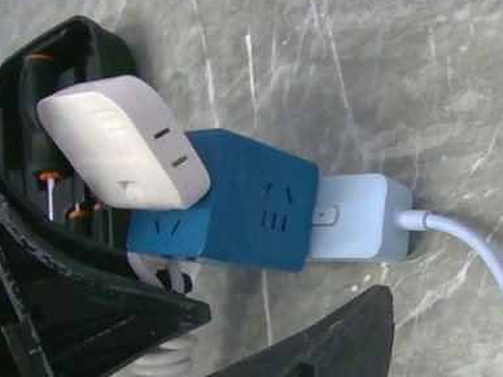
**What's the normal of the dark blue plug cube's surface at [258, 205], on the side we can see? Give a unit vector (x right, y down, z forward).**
[0.54, 0.01, -0.84]

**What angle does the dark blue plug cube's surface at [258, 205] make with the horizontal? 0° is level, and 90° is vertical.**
83 deg

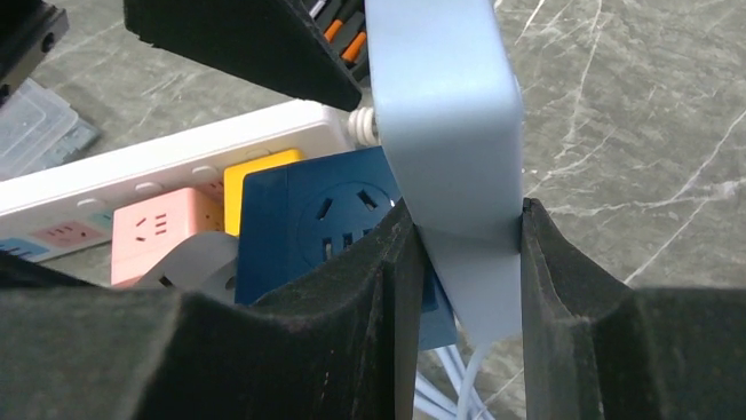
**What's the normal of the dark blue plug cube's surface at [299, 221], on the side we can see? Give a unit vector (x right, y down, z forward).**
[-0.22, -0.42, -0.88]

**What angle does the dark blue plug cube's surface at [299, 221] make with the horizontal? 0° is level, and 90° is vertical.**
9 deg

